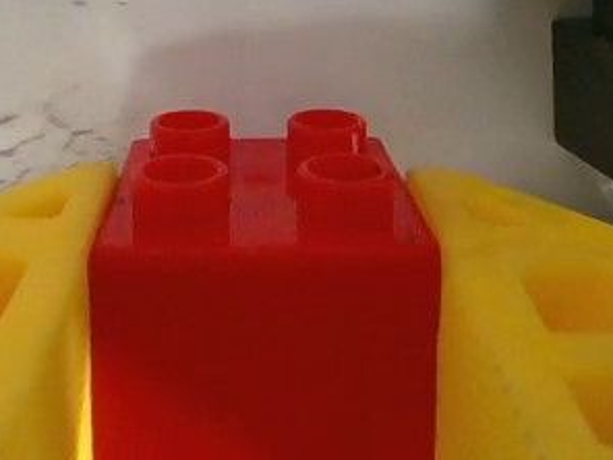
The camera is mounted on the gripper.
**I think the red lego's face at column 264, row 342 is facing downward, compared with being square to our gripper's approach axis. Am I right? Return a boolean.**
false

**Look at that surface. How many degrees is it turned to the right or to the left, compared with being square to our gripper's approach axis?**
2° right

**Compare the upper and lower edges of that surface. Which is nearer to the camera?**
upper

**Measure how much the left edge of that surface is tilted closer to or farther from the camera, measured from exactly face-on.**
1° closer

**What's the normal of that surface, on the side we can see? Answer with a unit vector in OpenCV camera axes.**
x=0.06, y=0.41, z=-0.91

